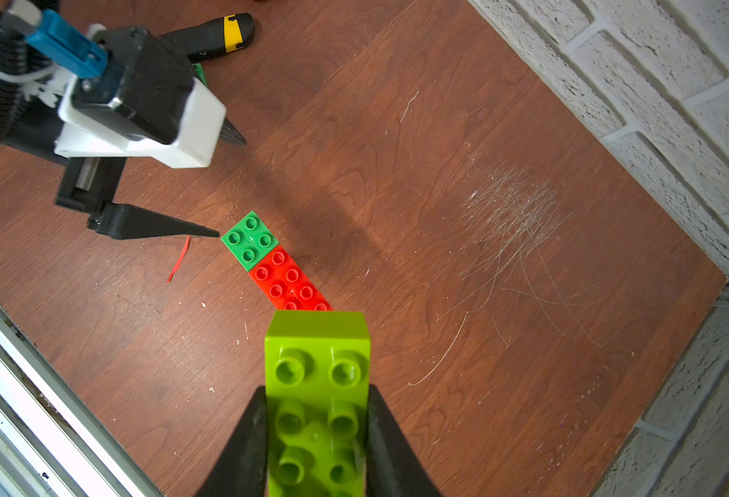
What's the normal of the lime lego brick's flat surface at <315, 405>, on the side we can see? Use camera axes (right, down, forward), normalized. (0.14, 0.09, -0.99)
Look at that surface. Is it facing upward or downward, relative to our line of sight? down
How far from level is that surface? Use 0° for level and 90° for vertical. 13°
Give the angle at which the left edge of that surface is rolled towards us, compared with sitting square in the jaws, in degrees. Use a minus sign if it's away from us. -1
